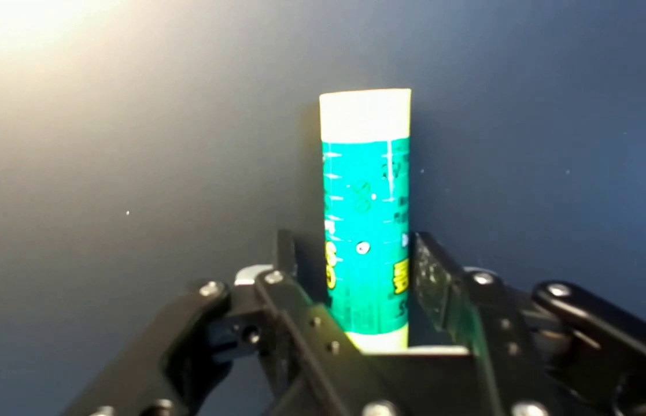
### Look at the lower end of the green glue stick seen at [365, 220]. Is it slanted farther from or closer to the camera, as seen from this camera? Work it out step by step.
Ends: lower [367, 353]; upper [363, 89]
Axis, upper to lower (right, down, forward): [0.03, 0.97, 0.22]
Result: Farther

